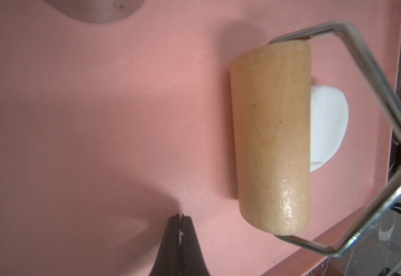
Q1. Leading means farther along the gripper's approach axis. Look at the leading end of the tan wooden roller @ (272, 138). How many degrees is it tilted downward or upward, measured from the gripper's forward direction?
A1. upward by 73°

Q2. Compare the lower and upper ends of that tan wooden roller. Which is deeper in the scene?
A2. the lower end

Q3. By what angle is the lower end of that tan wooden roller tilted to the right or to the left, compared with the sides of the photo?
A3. to the right by 2°

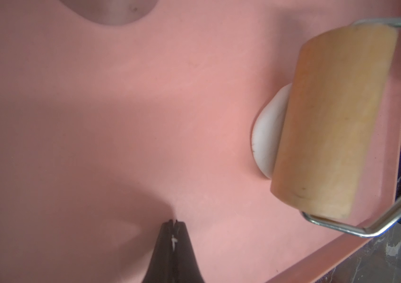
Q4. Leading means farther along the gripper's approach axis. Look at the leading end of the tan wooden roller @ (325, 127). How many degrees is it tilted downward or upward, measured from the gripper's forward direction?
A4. upward by 69°

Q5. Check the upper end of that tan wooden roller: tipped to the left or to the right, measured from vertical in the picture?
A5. to the right

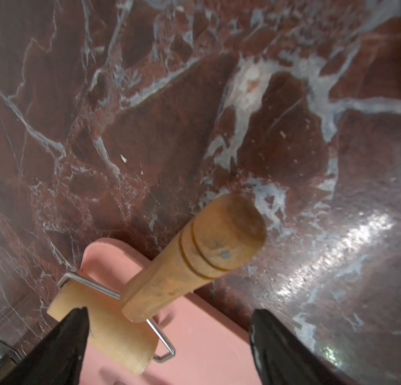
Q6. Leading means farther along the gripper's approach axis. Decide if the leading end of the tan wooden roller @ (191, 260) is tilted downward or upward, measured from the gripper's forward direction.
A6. downward

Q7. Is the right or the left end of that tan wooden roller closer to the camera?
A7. the right end

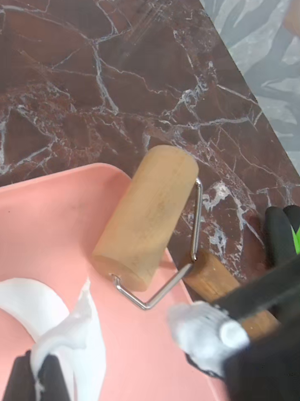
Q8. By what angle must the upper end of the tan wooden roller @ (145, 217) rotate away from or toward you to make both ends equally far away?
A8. turn it toward me by 32°

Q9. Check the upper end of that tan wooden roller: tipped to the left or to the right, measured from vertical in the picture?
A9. to the right

